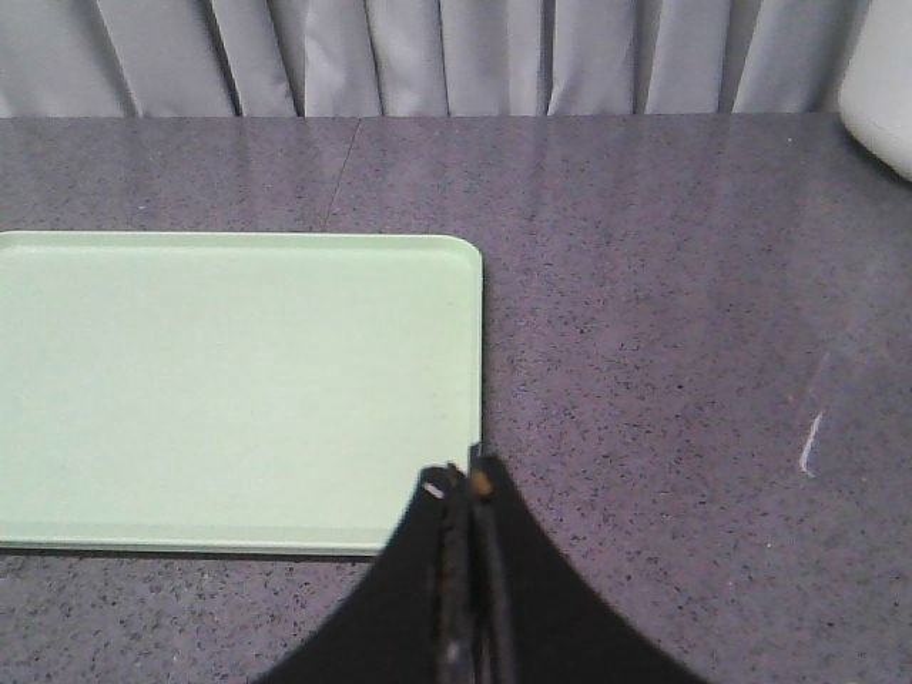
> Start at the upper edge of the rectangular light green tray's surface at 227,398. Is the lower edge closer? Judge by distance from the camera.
Yes.
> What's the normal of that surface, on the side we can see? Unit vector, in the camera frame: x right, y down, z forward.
x=0.00, y=-0.76, z=-0.65
